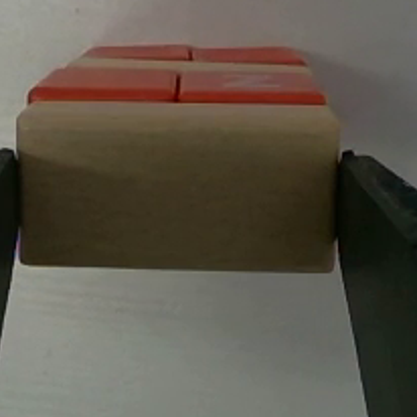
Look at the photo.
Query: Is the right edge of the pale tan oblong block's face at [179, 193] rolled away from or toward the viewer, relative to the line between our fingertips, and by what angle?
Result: Away by 1 degree.
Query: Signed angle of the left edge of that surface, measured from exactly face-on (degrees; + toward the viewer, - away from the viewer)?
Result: 0
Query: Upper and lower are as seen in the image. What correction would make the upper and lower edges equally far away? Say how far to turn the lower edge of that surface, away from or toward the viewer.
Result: Turn it toward the viewer by 19 degrees.
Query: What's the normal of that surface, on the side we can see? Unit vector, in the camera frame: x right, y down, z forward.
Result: x=0.04, y=0.34, z=-0.94
